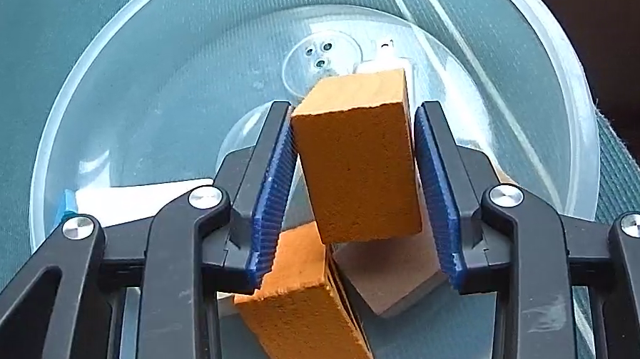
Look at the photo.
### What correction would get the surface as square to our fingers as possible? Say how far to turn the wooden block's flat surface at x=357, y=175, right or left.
Turn it 3 degrees right.

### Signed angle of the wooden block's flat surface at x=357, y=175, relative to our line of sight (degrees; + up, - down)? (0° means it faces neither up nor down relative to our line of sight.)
-25

